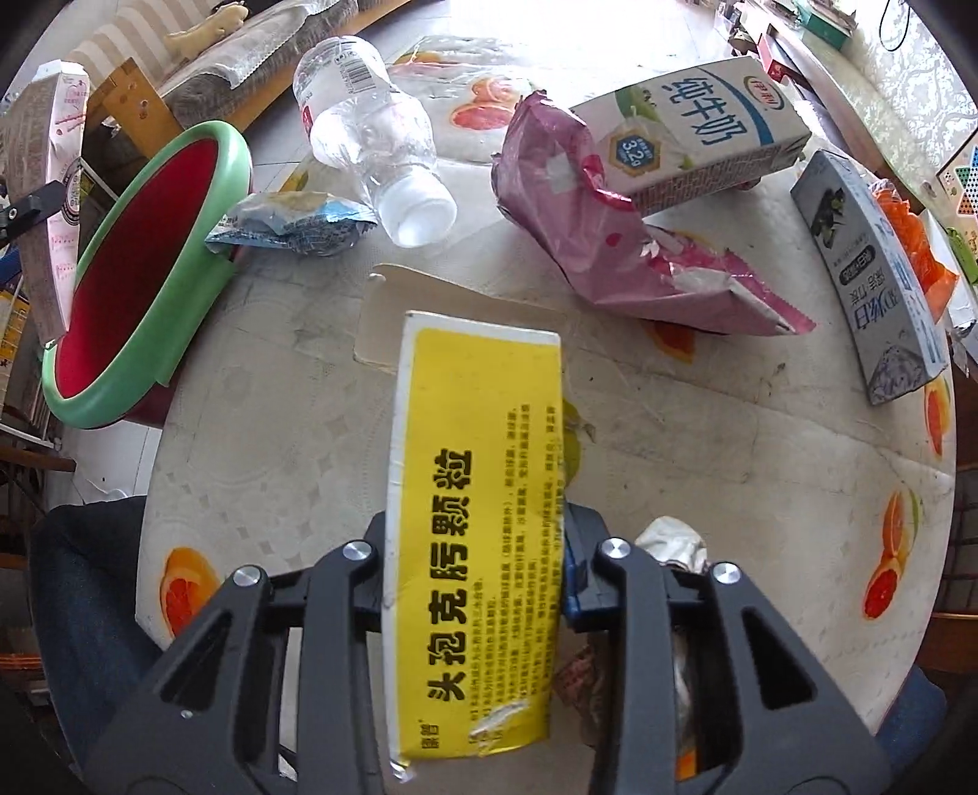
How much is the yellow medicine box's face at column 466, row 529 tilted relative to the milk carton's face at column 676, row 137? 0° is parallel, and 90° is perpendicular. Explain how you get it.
Normal (right, down, forward): (0.26, -0.21, -0.94)
Other normal: (-0.39, 0.11, -0.91)
Result: 42°.

